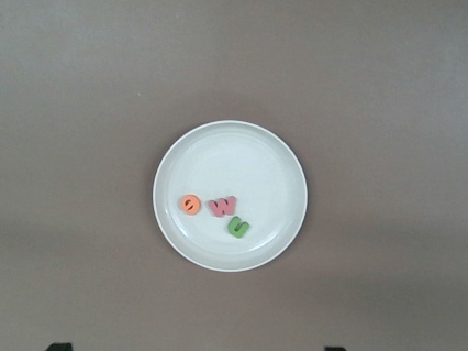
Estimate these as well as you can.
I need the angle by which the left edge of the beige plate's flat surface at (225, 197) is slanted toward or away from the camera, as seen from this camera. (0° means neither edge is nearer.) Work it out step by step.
Normal (right, down, forward): x=-0.01, y=0.16, z=-0.99
Result: 2° away.
